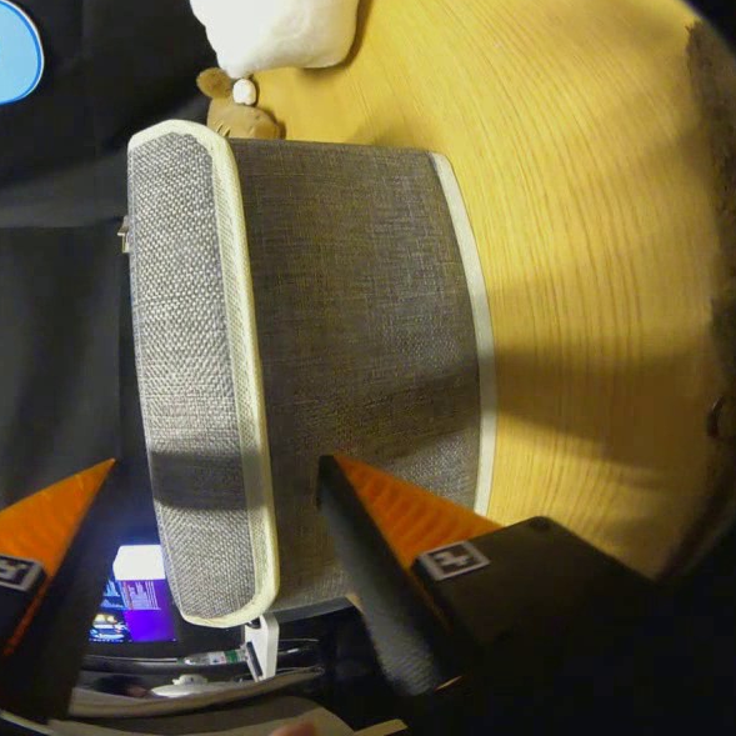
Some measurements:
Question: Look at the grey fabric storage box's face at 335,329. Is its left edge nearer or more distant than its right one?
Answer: Nearer.

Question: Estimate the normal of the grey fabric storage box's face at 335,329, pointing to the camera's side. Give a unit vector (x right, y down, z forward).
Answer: x=0.59, y=0.03, z=-0.80

